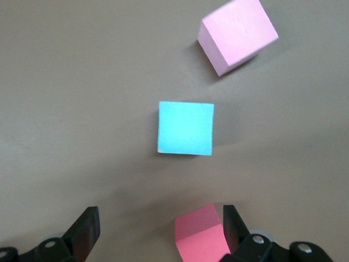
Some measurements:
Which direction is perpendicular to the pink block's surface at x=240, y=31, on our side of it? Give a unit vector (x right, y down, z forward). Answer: [-0.05, 0.07, -1.00]
